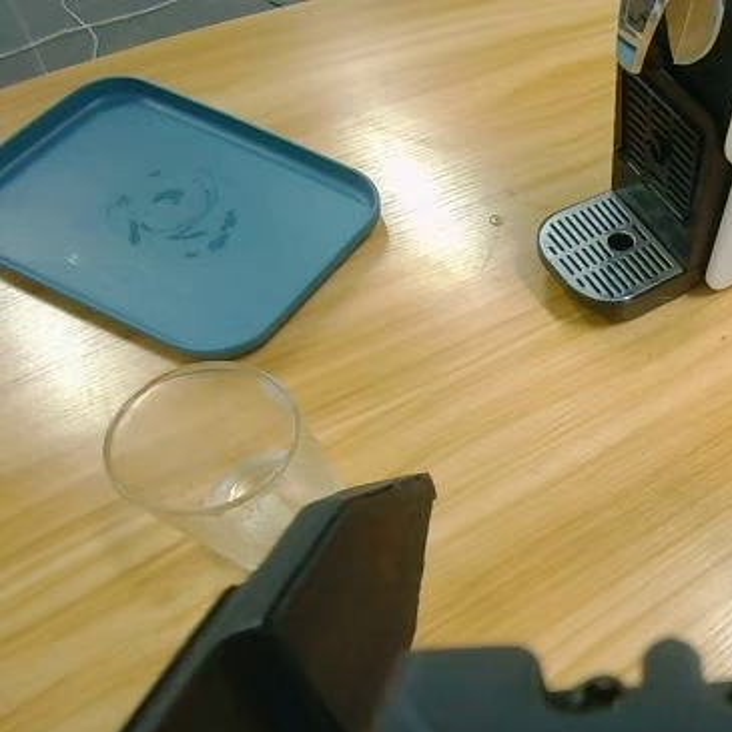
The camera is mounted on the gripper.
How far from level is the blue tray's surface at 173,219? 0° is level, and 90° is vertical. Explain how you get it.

Normal (right, down, forward): x=-0.21, y=-0.58, z=-0.79
Up: x=-0.22, y=-0.58, z=-0.78
Result: 0 degrees

